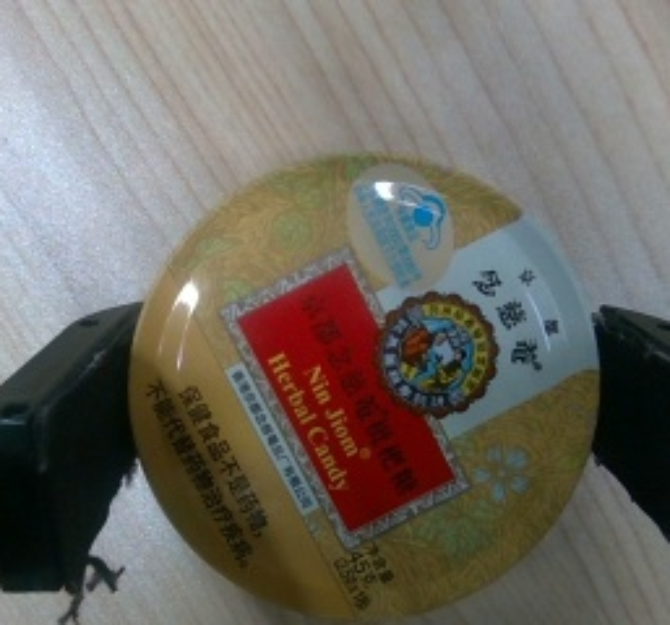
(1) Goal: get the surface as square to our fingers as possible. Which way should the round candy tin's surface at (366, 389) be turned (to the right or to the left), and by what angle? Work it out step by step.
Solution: Normal (right, down, forward): x=0.10, y=0.07, z=-0.99
Fingers: x=-0.05, y=-0.31, z=0.95
Result: turn it 3° left
